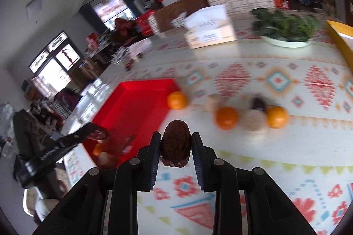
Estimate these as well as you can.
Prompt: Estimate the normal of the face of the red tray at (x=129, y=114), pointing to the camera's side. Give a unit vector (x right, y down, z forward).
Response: (-0.45, -0.54, -0.71)

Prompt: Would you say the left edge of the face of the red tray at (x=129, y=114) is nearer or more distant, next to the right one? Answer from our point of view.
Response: More distant.

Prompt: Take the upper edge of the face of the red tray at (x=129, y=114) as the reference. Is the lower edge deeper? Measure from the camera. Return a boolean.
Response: False

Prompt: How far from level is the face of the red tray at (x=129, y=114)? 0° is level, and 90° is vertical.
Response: 0°.

